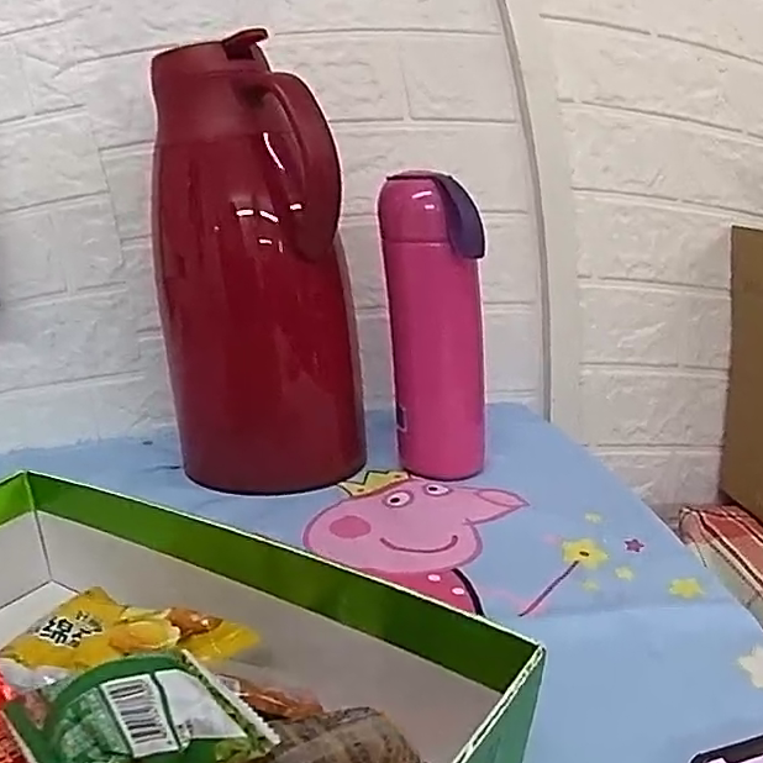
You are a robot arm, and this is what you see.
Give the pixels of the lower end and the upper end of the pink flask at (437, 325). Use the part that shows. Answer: (435, 479) and (426, 173)
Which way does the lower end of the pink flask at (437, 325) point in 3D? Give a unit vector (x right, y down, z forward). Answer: (-0.01, 0.96, 0.29)
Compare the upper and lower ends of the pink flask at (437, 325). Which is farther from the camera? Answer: The lower end.
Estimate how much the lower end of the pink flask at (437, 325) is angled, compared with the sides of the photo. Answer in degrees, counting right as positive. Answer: 2
